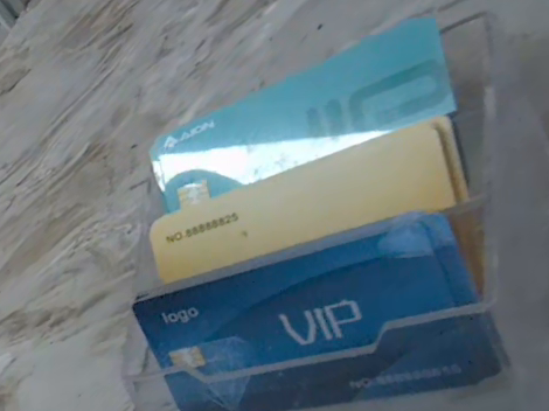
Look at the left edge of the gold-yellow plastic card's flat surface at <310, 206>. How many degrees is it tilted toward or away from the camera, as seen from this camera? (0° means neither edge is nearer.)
Away by 24 deg
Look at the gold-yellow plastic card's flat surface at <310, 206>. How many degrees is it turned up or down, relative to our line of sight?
Up by 13 deg
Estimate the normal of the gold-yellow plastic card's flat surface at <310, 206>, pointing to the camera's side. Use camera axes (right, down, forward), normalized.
[-0.42, -0.21, -0.88]
